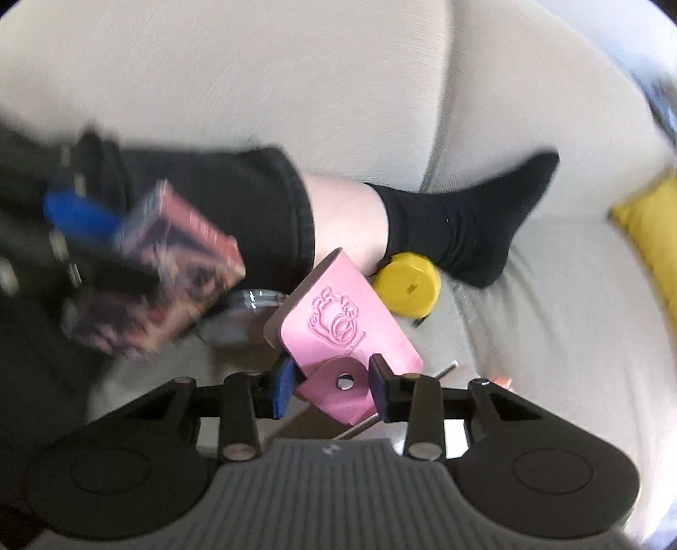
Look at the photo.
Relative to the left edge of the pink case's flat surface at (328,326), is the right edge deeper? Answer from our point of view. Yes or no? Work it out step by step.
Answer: Normal (right, down, forward): [0.52, -0.21, -0.83]
Result: yes
